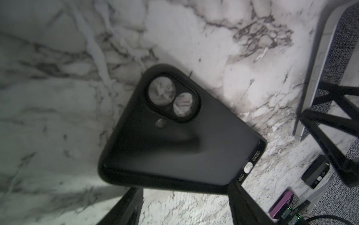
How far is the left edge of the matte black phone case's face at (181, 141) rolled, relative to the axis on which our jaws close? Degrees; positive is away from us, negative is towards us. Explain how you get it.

Normal (right, down, forward): (0.37, 0.36, -0.85)
Line between the fingertips: (1.00, 0.00, -0.02)
Result: -23

